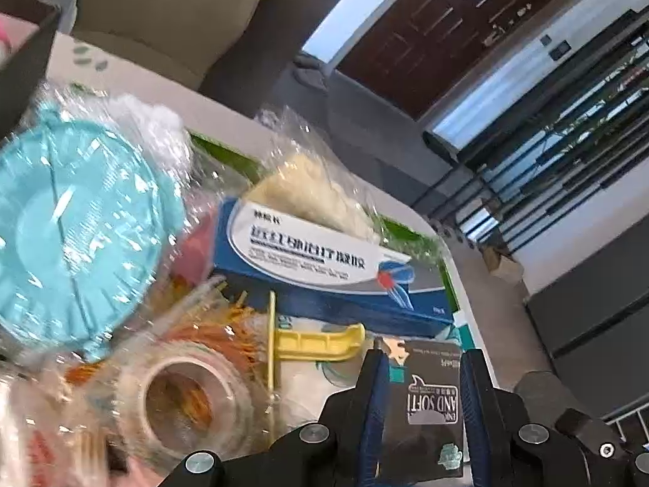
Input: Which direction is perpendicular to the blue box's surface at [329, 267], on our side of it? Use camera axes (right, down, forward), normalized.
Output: (0.48, -0.58, -0.65)
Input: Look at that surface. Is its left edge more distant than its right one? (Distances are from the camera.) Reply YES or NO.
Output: NO
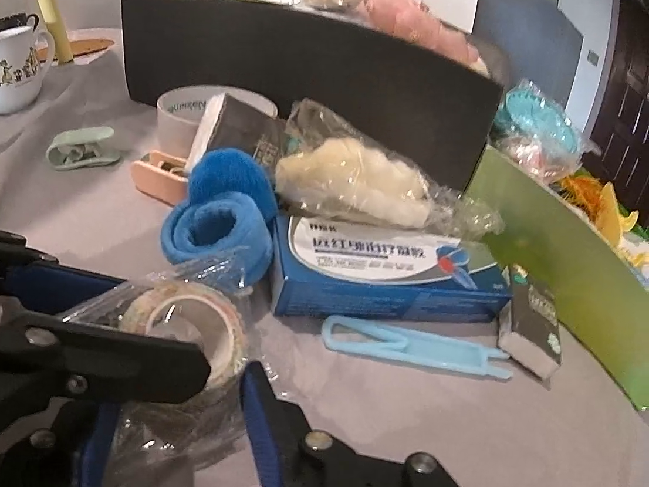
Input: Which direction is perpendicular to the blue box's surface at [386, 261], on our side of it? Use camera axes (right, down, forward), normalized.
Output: (0.30, -0.65, -0.69)
